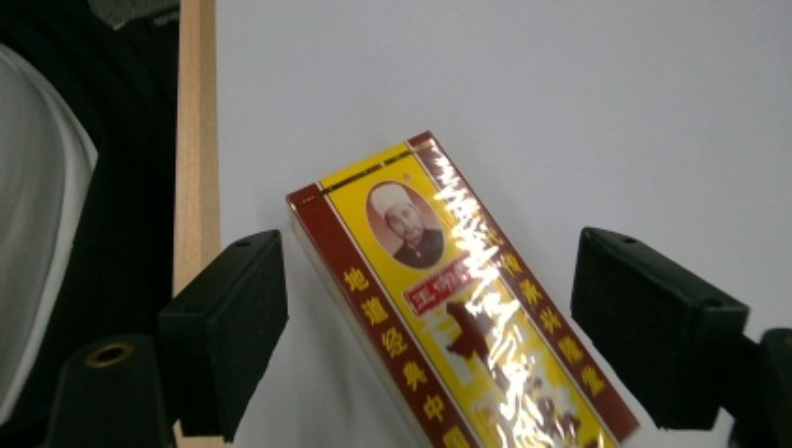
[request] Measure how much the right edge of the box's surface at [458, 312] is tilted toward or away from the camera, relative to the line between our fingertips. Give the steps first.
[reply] Normal (right, down, forward): [0.16, -0.33, -0.93]
Line between the fingertips: [1.00, 0.01, 0.01]
Result: 9 degrees away.
